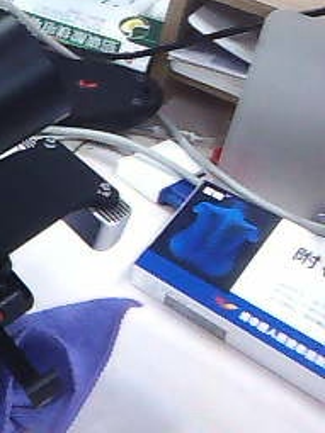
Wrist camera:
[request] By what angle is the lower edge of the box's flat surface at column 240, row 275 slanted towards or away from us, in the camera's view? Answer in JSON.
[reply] {"direction": "towards", "degrees": 35}
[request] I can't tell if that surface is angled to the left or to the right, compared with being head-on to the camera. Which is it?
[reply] Right
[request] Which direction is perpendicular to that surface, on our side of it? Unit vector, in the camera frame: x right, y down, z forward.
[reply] x=0.13, y=-0.62, z=-0.78
